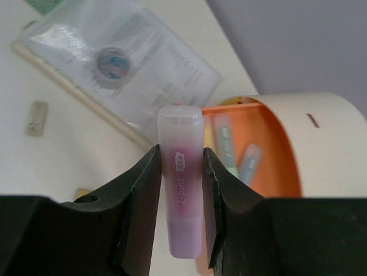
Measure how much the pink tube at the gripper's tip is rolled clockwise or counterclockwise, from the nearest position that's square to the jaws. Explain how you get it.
Ends: upper [181, 106]; lower [185, 258]
Axis, lower to upper (right, down, forward): [-0.02, -0.91, -0.42]
Fingers: [0.03, -0.81, 0.59]
Result: Counterclockwise by 1°.
